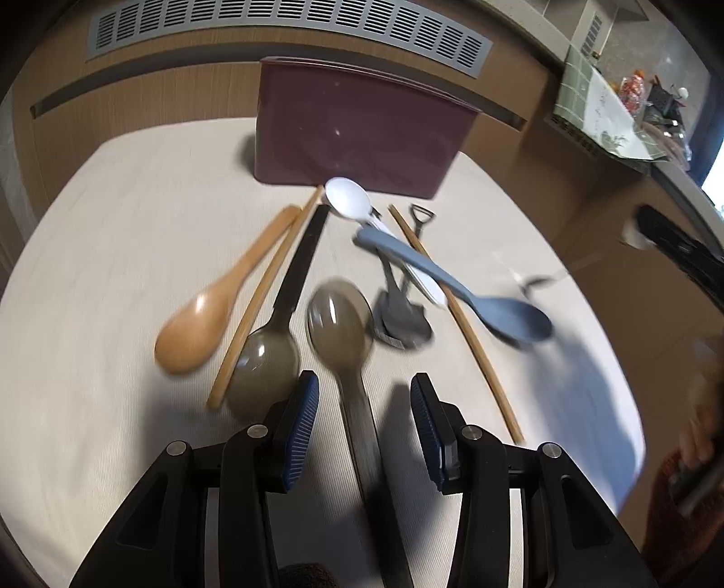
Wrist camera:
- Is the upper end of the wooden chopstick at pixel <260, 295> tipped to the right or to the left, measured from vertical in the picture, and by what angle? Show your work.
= Ends: upper <321, 186>; lower <210, 410>
Result: 26° to the right
